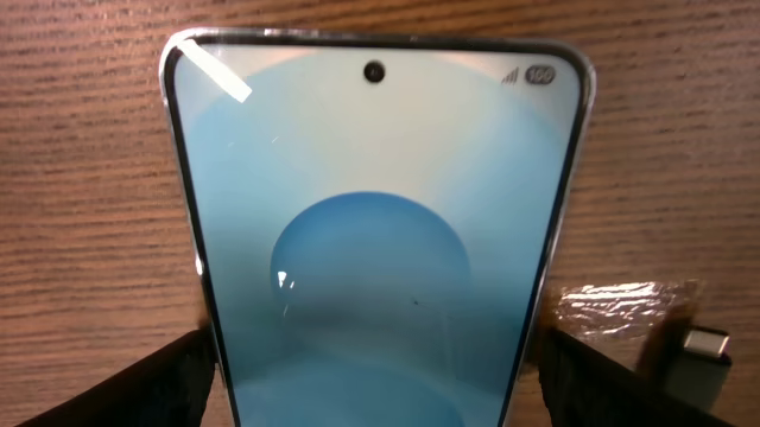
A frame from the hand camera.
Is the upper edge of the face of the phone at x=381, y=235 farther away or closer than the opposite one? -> Closer
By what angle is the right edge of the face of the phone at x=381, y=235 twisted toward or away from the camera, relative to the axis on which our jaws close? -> 0°
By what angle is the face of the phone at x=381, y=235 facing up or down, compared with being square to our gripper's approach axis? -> Up by 2°
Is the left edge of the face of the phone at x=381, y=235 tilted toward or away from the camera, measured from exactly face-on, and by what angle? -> 0°
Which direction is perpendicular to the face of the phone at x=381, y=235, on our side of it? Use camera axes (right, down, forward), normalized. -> x=-0.01, y=0.40, z=-0.92
